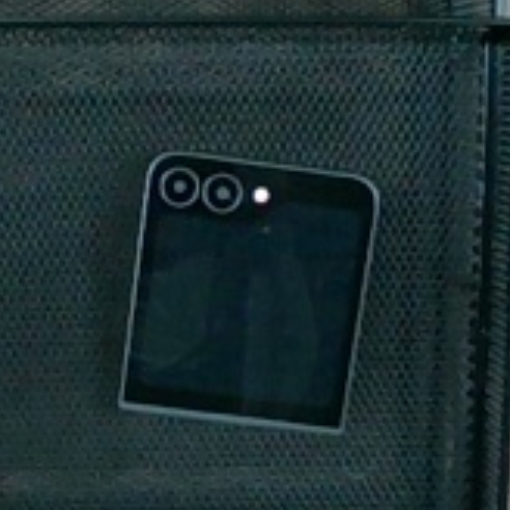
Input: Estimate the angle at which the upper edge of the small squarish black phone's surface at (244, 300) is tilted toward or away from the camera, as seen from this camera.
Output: 12 deg toward the camera
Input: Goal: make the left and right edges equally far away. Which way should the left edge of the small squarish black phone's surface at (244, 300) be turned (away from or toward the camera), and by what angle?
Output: turn it 1 deg away from the camera
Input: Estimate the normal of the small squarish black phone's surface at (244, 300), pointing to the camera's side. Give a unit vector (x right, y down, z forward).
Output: x=0.03, y=0.17, z=-0.98
